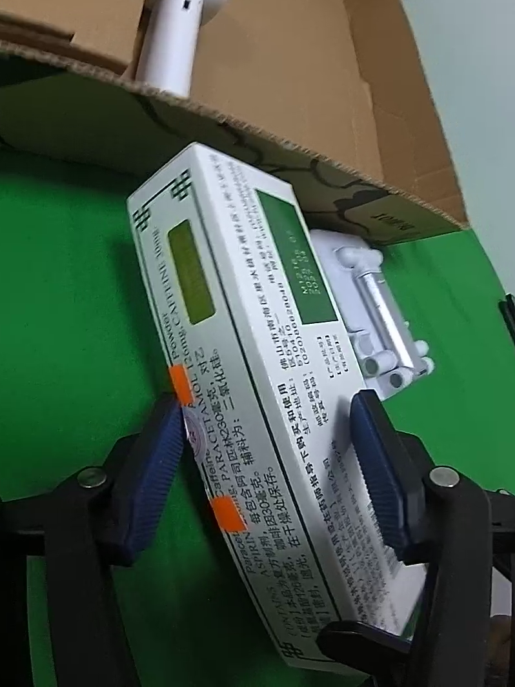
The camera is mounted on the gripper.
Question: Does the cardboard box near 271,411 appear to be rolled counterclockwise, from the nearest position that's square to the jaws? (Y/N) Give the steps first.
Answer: Ends: upper 199,143; lower 351,668
Axis, lower to upper (right, down, forward): (-0.27, -0.96, 0.12)
Fingers: (0.01, -0.40, 0.92)
Result: Y

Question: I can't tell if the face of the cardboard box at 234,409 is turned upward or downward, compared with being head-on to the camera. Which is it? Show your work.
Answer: Normal (right, down, forward): (-0.52, 0.09, -0.85)
Result: down

